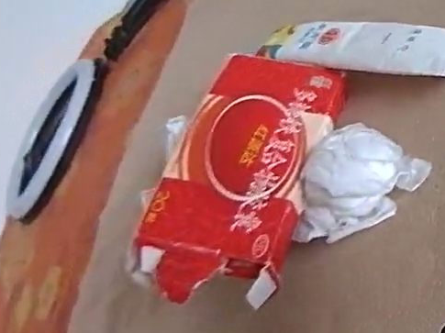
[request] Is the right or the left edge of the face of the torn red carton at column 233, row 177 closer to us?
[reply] right
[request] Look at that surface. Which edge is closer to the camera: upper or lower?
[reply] lower
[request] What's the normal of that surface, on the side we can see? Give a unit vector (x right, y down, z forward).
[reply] (-0.25, -0.65, -0.72)
